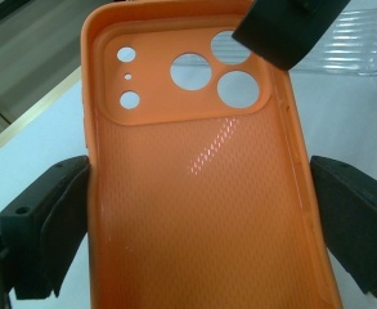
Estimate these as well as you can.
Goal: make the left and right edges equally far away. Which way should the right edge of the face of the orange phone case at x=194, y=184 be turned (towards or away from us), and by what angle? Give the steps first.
Normal (right, down, forward): [0.06, -0.23, -0.97]
Result: Turn it towards us by 5°
